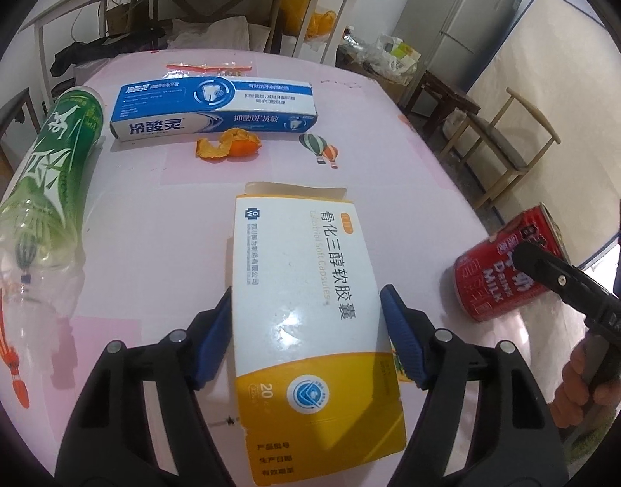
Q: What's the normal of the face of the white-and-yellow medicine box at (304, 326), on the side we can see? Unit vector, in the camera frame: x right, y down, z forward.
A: (0.24, -0.51, -0.82)
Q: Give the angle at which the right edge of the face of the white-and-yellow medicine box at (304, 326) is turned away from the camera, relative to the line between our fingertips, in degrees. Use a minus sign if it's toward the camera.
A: 13
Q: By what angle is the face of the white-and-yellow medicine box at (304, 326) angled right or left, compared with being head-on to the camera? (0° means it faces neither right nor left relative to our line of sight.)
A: 13 degrees right.
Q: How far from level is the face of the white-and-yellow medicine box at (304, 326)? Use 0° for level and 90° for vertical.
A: 2 degrees.
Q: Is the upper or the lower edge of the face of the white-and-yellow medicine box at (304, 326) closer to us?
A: Lower.
